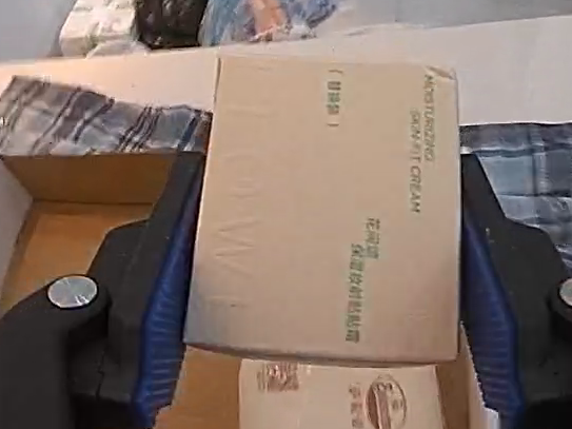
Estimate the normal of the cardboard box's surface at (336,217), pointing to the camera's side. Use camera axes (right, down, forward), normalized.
x=-0.08, y=-0.22, z=-0.97
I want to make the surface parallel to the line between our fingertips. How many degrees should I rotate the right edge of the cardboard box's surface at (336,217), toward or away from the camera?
turn it away from the camera by 2 degrees
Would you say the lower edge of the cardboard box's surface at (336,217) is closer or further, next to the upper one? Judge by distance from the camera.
closer
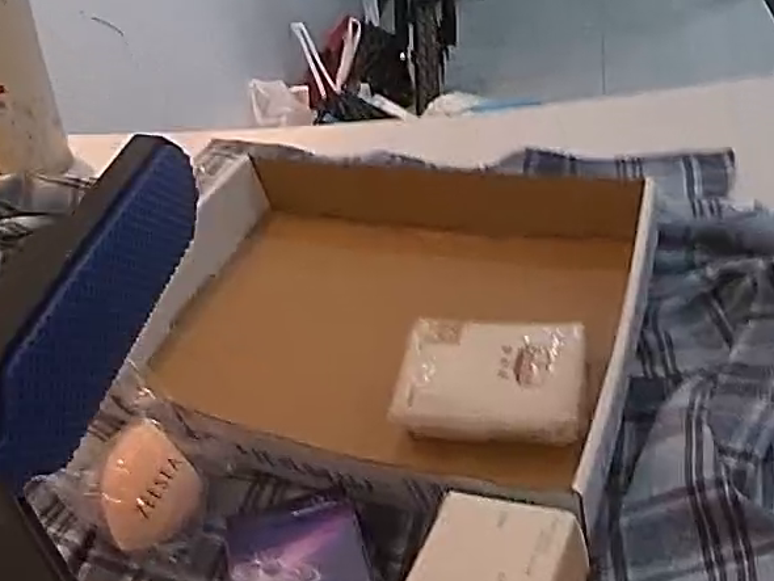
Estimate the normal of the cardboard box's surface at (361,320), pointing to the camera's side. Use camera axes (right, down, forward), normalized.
x=-0.24, y=-0.71, z=-0.66
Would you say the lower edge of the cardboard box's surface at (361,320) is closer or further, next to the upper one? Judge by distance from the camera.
closer
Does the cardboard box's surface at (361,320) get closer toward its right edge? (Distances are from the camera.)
yes
